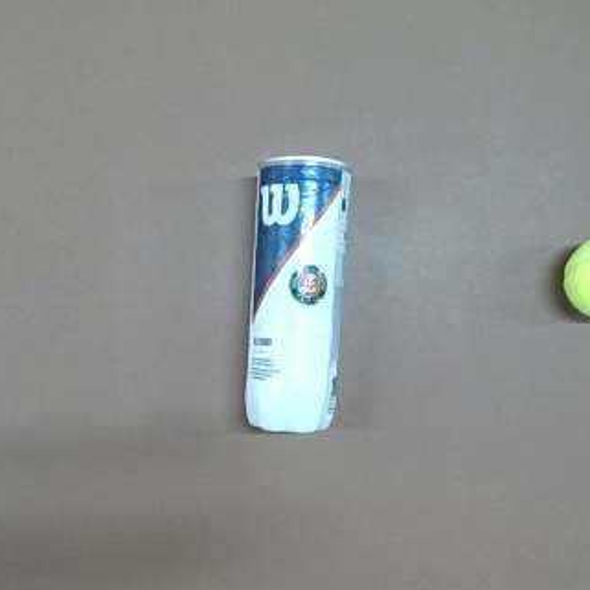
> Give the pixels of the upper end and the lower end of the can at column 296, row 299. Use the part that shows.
column 303, row 157 and column 290, row 432
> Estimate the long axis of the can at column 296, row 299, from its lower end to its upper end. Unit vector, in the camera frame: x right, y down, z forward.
(0.04, -1.00, 0.03)
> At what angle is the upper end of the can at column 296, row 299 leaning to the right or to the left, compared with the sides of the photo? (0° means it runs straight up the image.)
to the right by 3 deg
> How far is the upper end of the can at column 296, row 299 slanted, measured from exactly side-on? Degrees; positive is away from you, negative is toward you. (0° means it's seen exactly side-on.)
1
